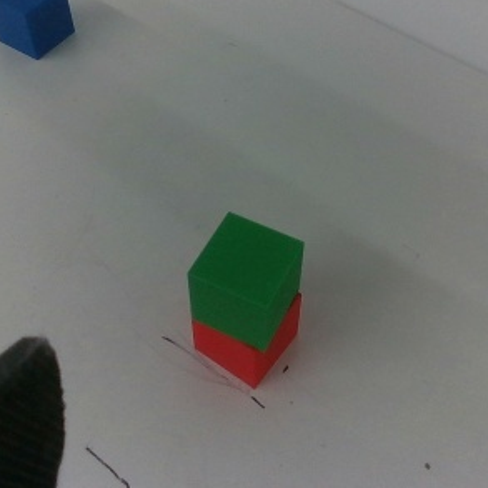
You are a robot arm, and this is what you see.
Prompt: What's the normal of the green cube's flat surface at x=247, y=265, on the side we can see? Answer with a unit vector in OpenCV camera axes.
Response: (0.02, -0.52, -0.85)

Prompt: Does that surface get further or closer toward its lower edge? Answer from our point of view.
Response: Closer

